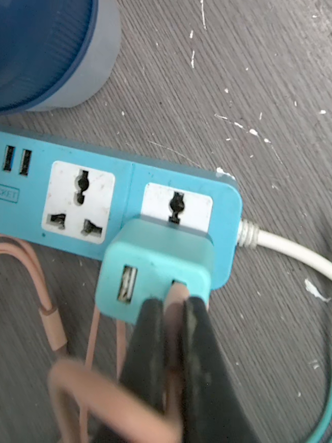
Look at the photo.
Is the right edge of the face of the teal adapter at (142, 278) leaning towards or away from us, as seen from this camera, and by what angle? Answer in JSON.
{"direction": "towards", "degrees": 12}
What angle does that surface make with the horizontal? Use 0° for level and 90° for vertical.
12°
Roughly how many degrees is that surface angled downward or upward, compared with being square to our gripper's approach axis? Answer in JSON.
{"direction": "up", "degrees": 41}
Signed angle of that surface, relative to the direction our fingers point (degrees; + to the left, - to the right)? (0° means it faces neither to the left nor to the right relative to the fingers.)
10
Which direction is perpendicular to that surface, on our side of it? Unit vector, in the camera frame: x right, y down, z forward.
(-0.14, 0.02, -0.99)
